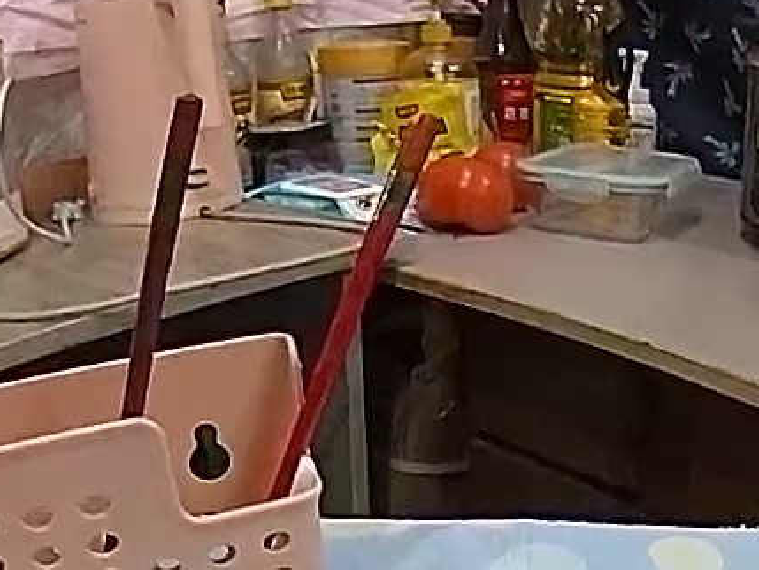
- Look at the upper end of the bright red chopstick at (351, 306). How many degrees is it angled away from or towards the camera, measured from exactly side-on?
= 0 degrees
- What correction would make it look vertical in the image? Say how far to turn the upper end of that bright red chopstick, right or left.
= turn it 22 degrees left
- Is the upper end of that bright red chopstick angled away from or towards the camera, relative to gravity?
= away from the camera
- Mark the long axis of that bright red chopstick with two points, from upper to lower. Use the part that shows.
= (429, 115) and (277, 501)
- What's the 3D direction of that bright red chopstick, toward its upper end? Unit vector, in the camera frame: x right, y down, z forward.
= (0.36, -0.93, 0.03)
